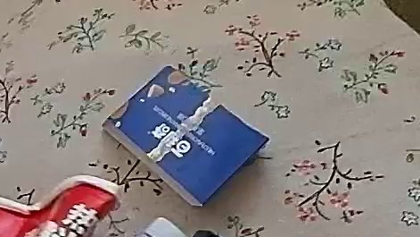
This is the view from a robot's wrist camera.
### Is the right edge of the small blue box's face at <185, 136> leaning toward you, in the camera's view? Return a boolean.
True

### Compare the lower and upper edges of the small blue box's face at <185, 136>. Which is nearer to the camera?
Lower

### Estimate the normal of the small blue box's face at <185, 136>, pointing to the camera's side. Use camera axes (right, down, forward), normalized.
[-0.18, -0.62, -0.76]

